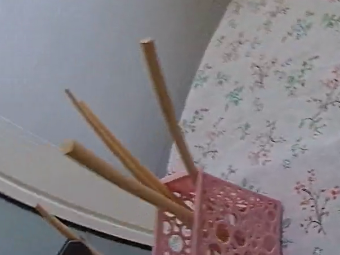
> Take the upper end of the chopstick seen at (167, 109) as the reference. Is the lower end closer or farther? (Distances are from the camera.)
Farther
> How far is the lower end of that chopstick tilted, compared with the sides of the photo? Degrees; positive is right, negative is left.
20
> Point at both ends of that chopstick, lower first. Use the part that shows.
(195, 178) and (146, 38)
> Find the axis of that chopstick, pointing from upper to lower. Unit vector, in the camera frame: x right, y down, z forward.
x=0.34, y=0.76, z=0.55
